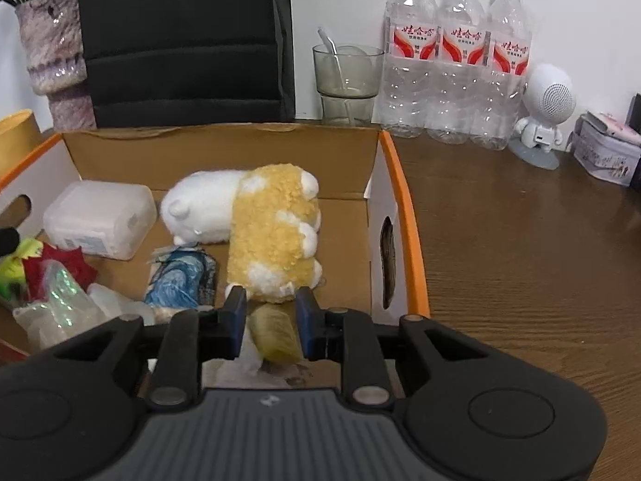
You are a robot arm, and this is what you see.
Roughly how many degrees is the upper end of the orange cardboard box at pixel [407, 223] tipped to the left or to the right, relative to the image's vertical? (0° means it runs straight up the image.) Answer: To the left by 10°.
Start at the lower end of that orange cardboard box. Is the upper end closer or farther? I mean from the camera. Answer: Farther.
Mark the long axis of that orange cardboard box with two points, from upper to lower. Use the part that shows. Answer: [387, 129] and [421, 318]
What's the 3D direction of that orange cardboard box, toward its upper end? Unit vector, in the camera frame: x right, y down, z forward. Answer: [0.08, -0.67, 0.74]
